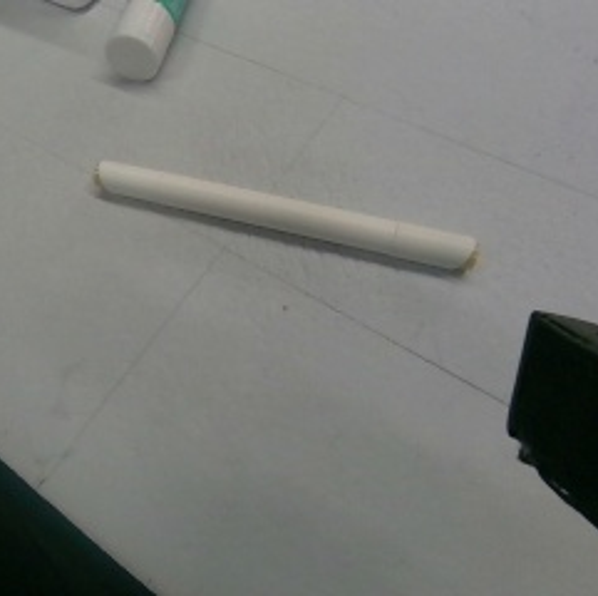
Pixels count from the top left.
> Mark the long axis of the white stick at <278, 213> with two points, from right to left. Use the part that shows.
<475, 256> and <96, 174>
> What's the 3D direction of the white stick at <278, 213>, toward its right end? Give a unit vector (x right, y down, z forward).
x=0.97, y=0.25, z=-0.06
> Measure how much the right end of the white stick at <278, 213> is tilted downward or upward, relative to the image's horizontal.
12 degrees down
